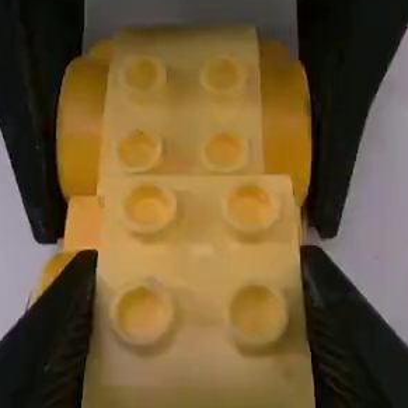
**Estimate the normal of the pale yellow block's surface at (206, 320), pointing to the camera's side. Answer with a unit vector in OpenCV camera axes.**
[-0.01, -0.36, -0.93]

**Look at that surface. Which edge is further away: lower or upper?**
The upper edge.

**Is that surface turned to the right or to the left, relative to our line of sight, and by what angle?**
0°.

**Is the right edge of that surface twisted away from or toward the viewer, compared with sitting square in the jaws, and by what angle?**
0°.

